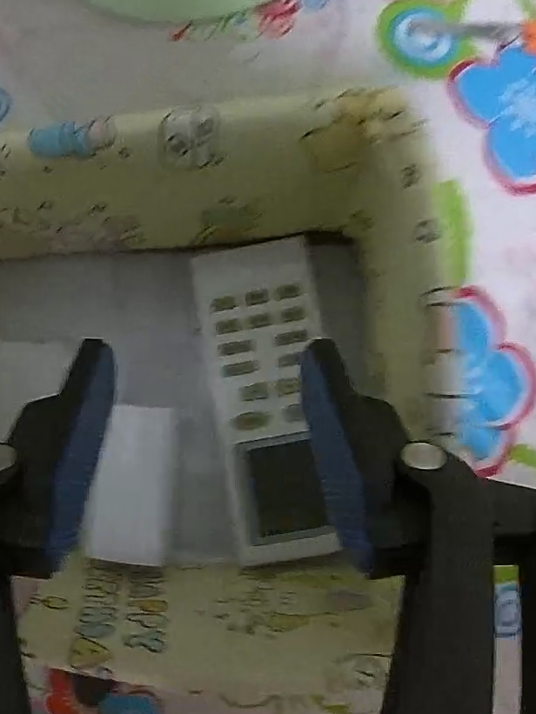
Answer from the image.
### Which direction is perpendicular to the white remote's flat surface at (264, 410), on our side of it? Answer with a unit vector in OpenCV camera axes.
x=-0.03, y=-0.08, z=-1.00

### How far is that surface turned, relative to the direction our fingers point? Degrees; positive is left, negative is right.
10

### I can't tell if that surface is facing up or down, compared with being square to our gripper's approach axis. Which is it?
up

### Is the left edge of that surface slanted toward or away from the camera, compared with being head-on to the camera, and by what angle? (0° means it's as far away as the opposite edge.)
away by 2°

